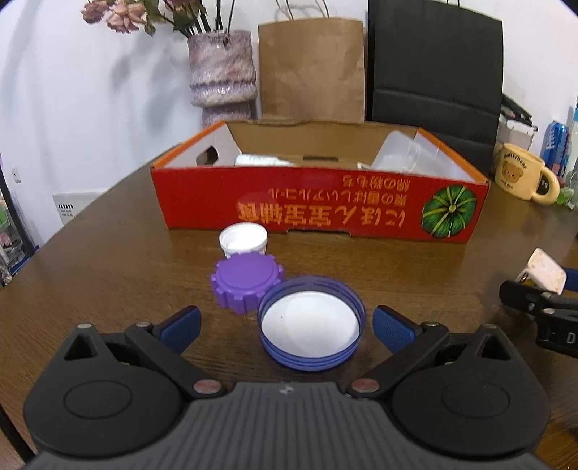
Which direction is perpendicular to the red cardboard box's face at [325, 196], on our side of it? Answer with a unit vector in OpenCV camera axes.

(-0.11, 0.61, -0.78)

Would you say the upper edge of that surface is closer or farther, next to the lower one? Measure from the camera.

closer

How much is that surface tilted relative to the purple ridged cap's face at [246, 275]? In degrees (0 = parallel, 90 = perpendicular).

87°

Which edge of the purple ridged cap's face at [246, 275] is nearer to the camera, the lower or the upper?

the lower edge

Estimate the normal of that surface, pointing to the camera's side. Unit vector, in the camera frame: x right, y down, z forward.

(-0.02, -0.82, -0.57)

